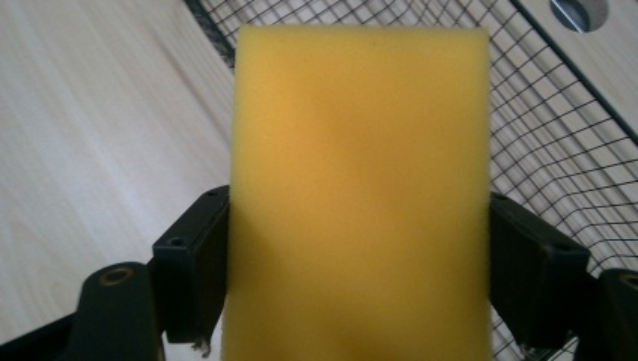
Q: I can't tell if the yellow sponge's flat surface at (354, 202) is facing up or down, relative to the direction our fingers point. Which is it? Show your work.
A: Normal (right, down, forward): (0.01, -0.04, -1.00)
Fingers: (-0.01, -0.31, 0.95)
Result: up
